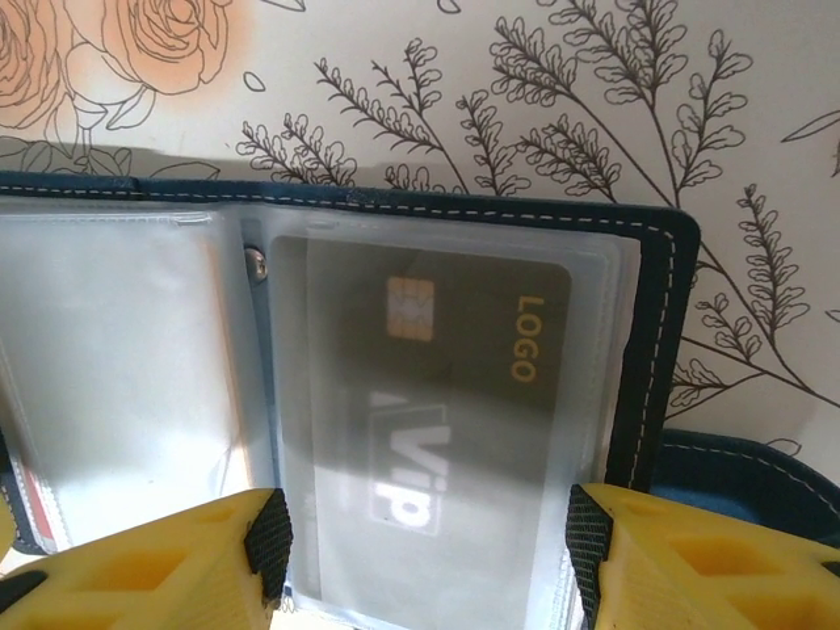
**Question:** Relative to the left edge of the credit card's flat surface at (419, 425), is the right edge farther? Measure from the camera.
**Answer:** No.

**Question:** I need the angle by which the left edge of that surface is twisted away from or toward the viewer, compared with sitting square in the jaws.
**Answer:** Away from the viewer by 16°.

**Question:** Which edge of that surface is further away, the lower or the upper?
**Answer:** The lower edge.

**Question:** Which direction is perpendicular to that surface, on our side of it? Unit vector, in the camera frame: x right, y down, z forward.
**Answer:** (-0.27, 0.31, -0.91)

